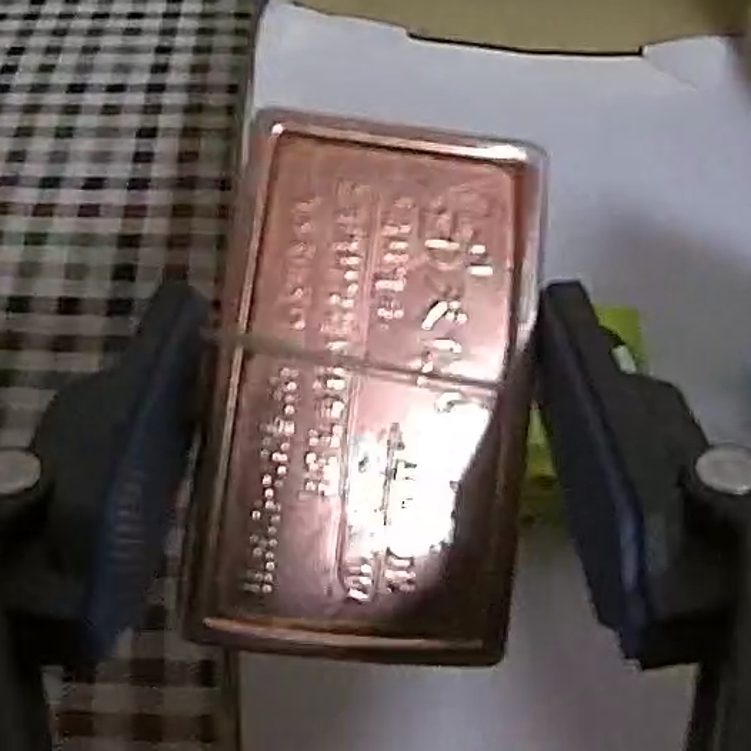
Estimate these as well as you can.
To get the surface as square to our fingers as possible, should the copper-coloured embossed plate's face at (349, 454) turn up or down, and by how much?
turn it down by 42 degrees
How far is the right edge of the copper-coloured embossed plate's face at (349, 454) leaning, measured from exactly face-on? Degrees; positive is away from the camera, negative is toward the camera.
4
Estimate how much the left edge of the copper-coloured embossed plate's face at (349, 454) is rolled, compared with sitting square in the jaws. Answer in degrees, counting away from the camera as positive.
-5
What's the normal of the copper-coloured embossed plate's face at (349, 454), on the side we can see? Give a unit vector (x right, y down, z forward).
[0.10, -0.12, -0.99]
